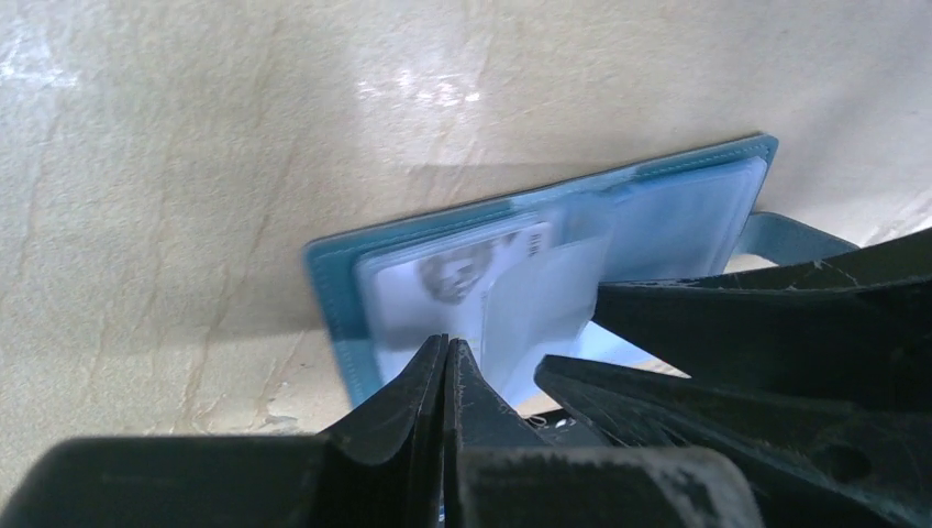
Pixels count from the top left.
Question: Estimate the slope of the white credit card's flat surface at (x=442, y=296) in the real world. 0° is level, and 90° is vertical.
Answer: 5 degrees.

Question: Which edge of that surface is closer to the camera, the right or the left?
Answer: The left edge.

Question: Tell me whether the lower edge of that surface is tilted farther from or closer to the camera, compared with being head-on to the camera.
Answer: Farther.

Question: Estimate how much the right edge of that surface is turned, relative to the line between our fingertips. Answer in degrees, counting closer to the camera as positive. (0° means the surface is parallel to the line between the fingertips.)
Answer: -19

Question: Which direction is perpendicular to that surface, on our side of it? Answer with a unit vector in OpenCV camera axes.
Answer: x=0.33, y=0.58, z=-0.75

